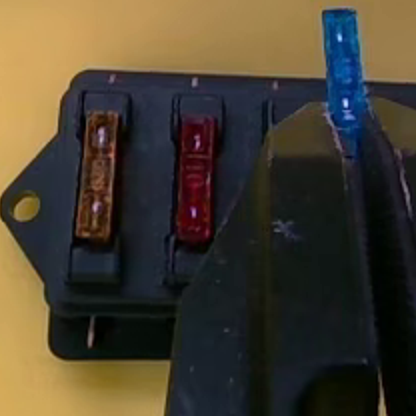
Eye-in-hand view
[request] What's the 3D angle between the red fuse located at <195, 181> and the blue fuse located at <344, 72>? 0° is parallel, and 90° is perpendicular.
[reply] 26 degrees
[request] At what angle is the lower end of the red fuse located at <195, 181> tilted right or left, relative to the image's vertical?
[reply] left by 2 degrees
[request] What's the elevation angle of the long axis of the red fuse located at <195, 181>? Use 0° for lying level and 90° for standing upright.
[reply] 0 degrees
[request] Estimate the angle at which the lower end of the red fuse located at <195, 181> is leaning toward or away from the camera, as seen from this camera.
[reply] toward by 12 degrees
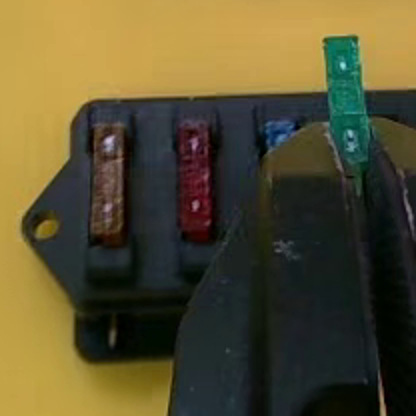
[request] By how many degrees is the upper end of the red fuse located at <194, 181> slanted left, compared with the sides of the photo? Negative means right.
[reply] 0
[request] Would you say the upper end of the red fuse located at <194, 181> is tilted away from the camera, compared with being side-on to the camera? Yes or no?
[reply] yes
